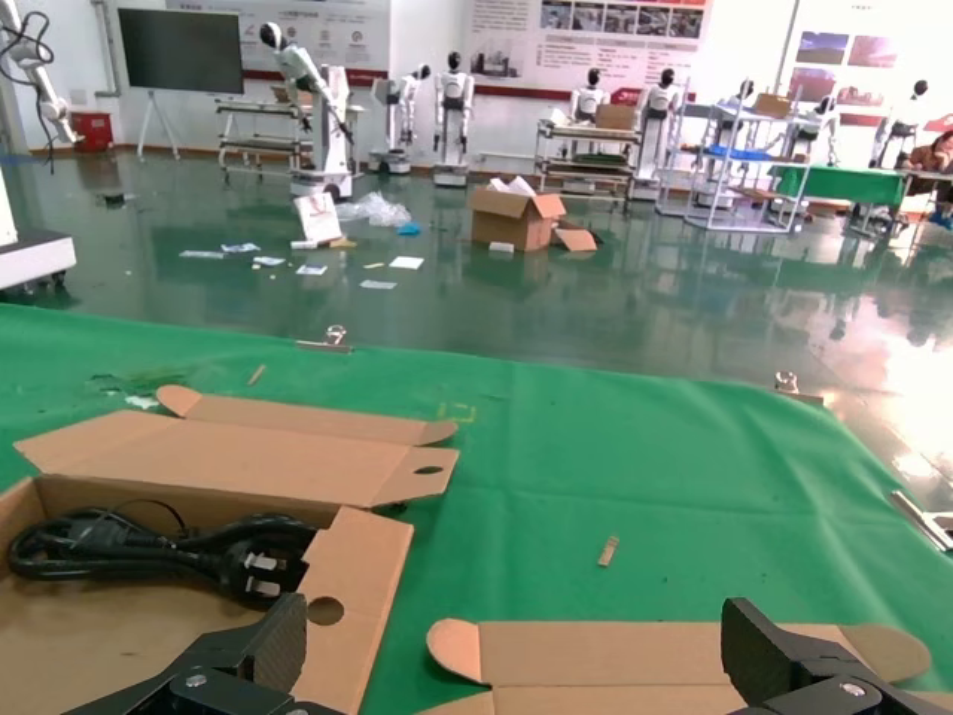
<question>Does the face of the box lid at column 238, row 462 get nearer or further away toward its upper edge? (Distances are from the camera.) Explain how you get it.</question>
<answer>Normal (right, down, forward): x=0.11, y=-0.99, z=-0.10
Result: Further away.</answer>
